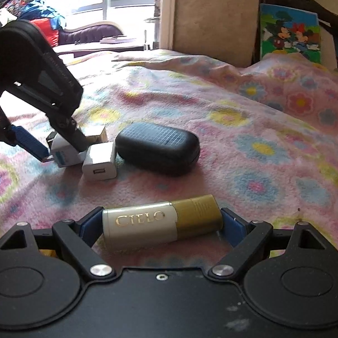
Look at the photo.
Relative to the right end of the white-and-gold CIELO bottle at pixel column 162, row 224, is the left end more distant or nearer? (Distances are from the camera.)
nearer

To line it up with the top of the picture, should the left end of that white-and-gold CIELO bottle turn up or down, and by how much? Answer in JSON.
{"turn": "up", "degrees": 11}

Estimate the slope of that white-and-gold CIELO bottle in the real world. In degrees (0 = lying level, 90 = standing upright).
1°

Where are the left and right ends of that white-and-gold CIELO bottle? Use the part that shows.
column 102, row 233 and column 221, row 210

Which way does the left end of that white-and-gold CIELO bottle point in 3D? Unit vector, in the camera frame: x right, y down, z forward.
x=-0.97, y=0.15, z=-0.21

